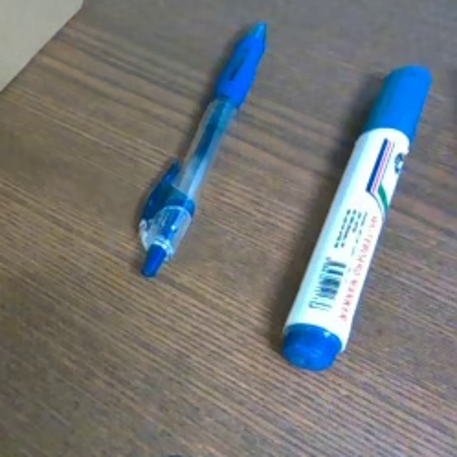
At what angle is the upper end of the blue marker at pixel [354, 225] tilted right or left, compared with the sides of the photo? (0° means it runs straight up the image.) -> 20° right
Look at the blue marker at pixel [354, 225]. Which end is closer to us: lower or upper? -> lower
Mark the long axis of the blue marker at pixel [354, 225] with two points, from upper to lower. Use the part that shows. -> [414, 66] and [302, 368]
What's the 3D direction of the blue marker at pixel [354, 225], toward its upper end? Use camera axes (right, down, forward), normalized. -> (0.28, -0.69, 0.67)
